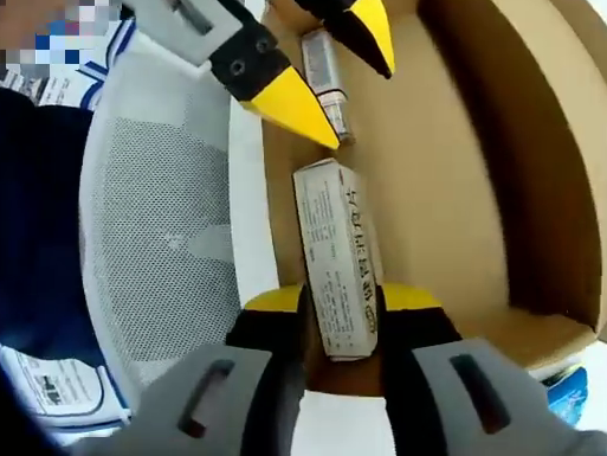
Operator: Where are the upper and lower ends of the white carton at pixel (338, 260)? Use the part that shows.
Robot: (321, 160) and (356, 359)
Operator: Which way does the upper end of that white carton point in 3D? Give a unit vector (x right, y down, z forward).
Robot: (-0.14, -0.99, 0.10)
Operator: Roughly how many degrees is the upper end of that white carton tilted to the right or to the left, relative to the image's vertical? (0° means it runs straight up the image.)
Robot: 10° left
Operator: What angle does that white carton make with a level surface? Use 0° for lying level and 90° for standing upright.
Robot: 0°
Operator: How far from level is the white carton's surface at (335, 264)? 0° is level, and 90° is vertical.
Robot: 2°
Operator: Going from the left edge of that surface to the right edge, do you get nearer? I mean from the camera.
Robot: yes
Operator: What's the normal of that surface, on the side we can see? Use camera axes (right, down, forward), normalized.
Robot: (-0.48, 0.01, -0.88)
